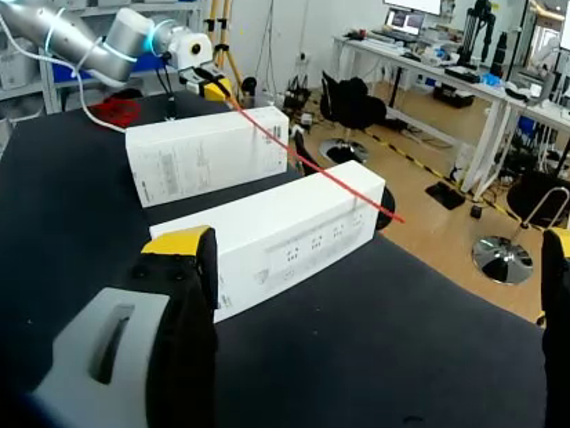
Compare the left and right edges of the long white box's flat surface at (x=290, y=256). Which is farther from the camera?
right

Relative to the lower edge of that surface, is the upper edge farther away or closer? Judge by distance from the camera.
closer

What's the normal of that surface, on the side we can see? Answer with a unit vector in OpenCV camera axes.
[0.55, 0.55, -0.63]

